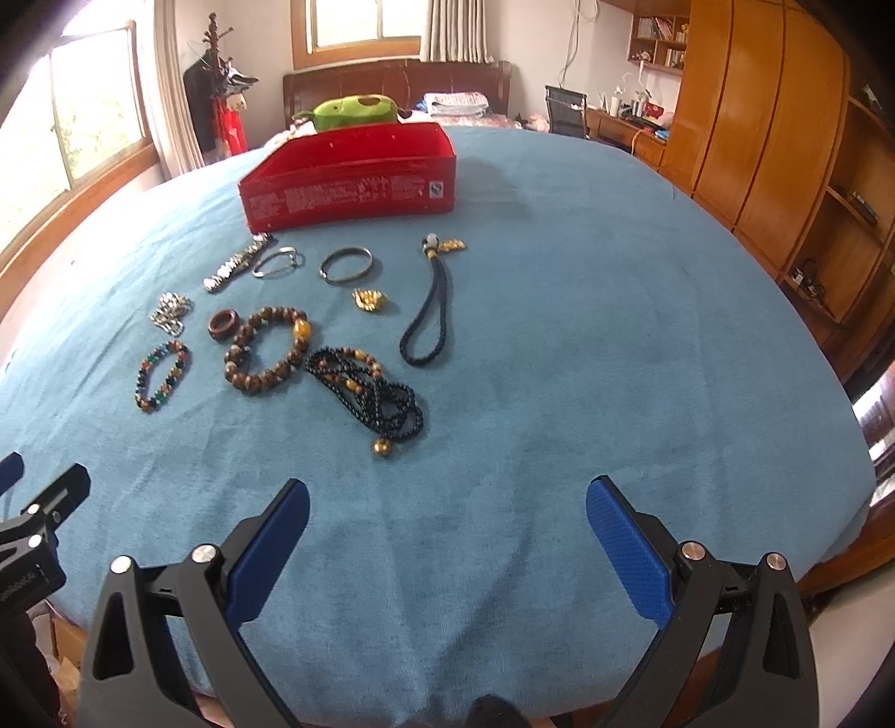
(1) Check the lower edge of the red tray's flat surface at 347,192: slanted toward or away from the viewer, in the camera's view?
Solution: away from the viewer
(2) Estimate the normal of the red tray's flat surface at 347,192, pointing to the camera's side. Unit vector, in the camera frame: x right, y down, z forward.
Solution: x=0.11, y=0.75, z=-0.65
